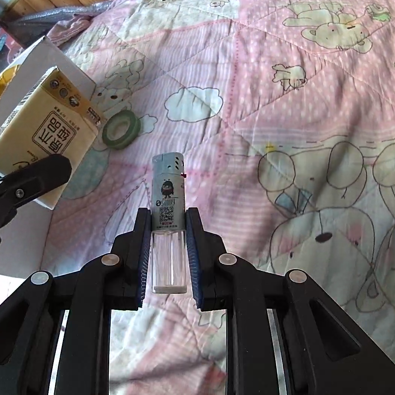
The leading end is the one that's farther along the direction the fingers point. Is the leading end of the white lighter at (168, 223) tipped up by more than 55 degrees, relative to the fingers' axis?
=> no
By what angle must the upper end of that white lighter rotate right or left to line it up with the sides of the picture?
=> turn it left by 1 degree
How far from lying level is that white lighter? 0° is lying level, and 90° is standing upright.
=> 1 degree
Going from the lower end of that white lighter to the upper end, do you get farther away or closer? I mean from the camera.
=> farther away
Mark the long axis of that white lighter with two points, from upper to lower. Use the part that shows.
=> (169, 152) and (166, 293)
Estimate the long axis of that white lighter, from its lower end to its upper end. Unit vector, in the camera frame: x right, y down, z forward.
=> (-0.03, -0.94, 0.33)
